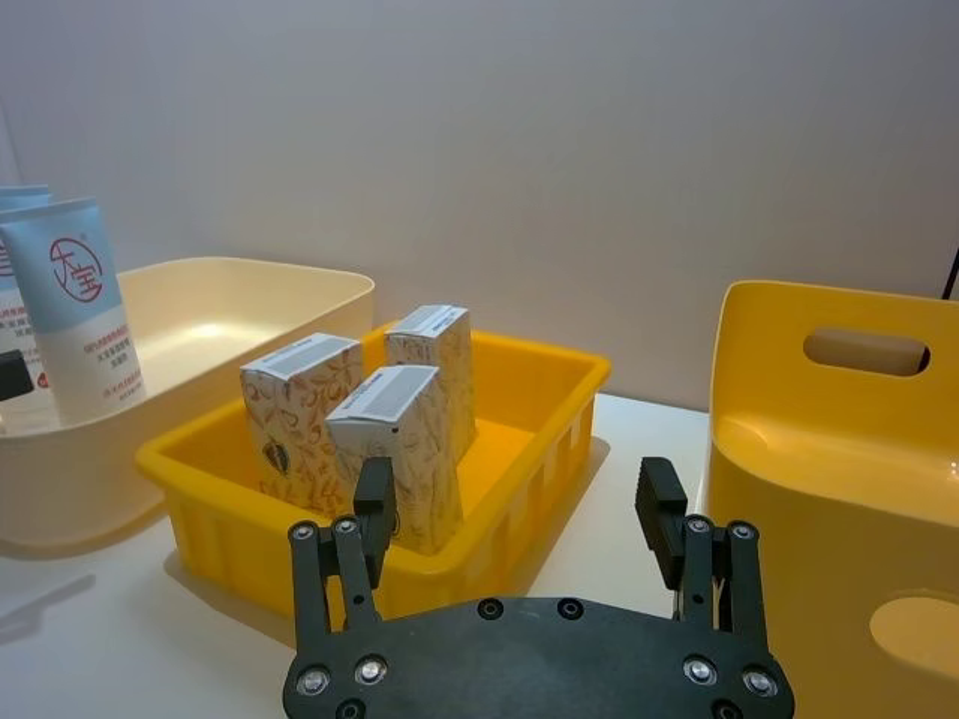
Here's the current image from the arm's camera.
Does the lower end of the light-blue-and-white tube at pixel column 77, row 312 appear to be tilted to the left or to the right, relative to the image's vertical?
Right
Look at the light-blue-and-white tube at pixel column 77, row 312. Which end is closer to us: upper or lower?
Upper
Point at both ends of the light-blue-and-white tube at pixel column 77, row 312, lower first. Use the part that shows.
column 106, row 415 and column 45, row 202
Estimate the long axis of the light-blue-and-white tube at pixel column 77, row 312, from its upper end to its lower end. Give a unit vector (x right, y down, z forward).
[-0.01, 0.91, 0.41]
